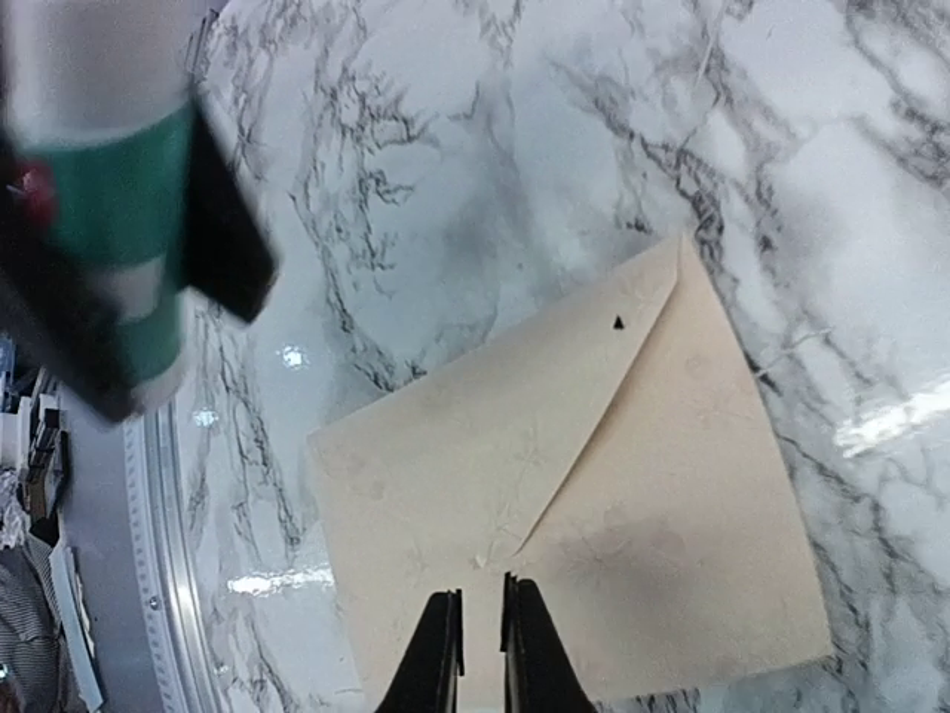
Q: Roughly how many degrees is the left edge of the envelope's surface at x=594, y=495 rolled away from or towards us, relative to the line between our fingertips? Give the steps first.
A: Normal (right, down, forward): (-0.57, -0.14, -0.81)
Line between the fingertips: (1.00, -0.01, 0.02)
Result: 36° away.
